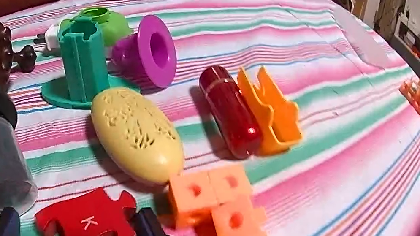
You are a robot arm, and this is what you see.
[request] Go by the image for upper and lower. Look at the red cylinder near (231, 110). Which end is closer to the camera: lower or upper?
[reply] lower
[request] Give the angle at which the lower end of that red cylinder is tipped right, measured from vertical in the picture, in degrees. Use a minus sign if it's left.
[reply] 25
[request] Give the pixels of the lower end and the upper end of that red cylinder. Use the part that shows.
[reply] (250, 156) and (208, 67)
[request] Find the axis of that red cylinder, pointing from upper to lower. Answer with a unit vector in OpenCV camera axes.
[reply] x=0.32, y=0.77, z=-0.55
